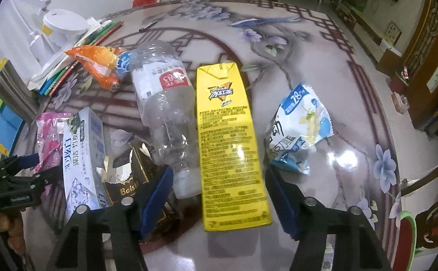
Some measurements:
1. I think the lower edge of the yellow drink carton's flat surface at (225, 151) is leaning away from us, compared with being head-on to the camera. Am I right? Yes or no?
no
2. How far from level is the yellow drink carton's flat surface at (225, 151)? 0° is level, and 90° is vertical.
3°
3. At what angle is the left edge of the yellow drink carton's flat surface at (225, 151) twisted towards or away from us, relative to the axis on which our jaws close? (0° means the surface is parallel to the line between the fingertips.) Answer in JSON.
{"direction": "away", "degrees": 6}
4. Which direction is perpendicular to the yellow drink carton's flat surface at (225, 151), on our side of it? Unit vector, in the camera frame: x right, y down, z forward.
(-0.11, -0.48, -0.87)
